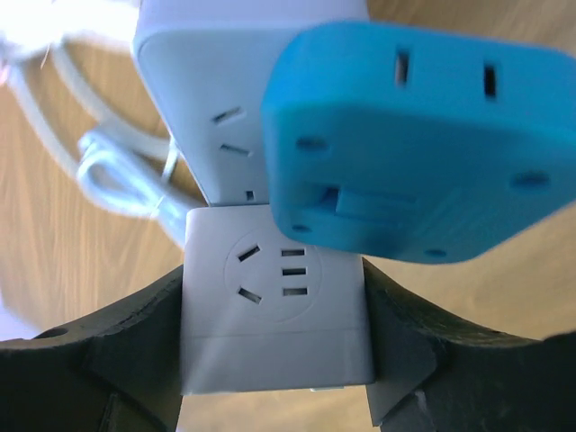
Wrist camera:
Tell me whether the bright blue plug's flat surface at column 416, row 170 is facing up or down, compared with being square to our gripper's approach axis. down
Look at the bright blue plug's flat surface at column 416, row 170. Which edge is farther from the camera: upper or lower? lower
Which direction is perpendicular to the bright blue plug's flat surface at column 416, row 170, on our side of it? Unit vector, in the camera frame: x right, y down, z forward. x=-0.18, y=0.88, z=-0.43
